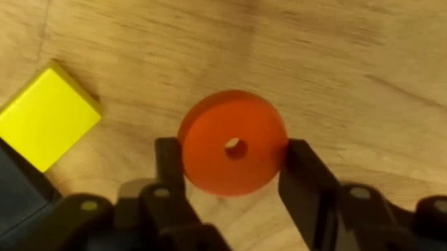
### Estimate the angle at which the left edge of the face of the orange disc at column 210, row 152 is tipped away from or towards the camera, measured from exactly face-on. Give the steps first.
Normal (right, down, forward): (0.13, 0.31, -0.94)
Result: 6 degrees towards the camera

